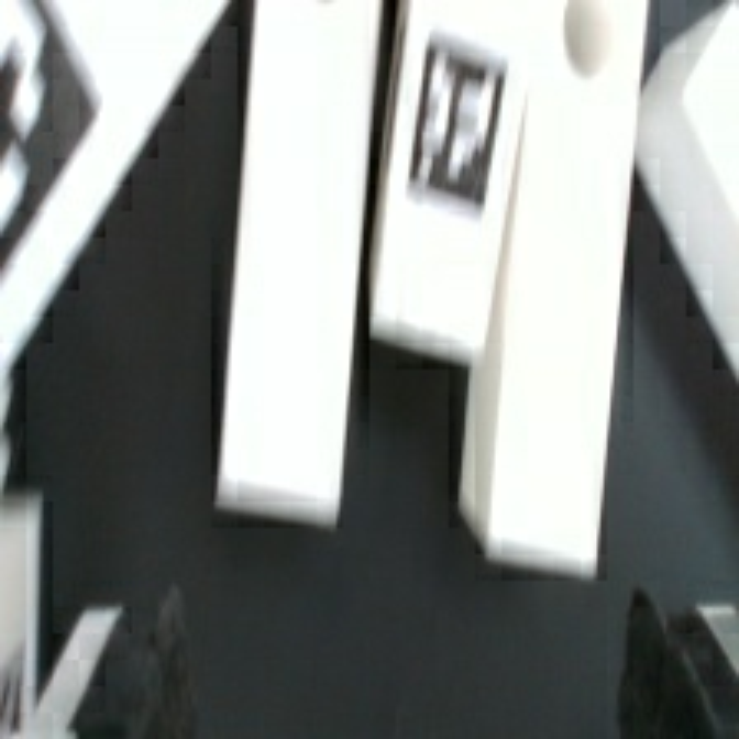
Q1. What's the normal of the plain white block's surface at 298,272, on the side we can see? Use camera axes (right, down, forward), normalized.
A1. [0.09, 0.08, -0.99]

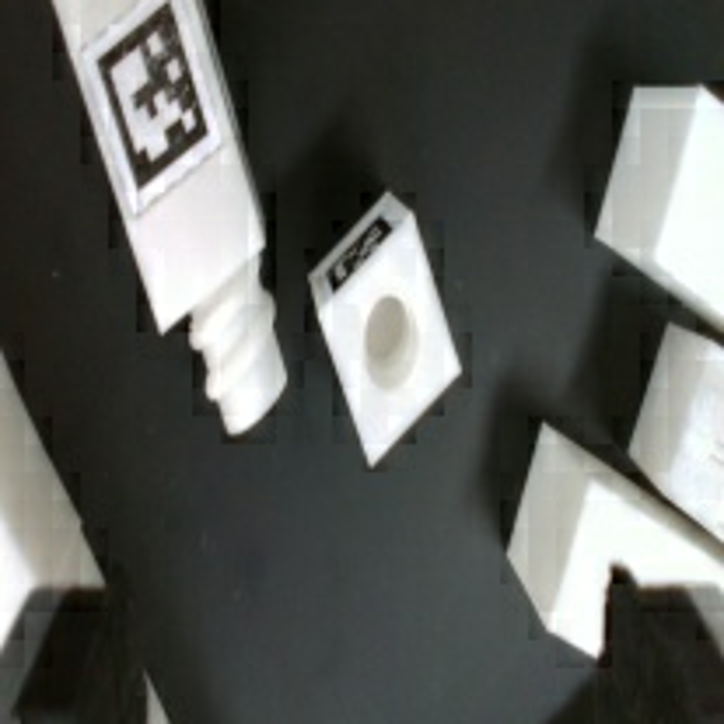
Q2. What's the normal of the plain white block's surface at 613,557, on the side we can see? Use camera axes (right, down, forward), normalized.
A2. [0.21, 0.26, -0.94]

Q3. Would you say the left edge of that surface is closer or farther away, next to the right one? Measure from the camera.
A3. closer

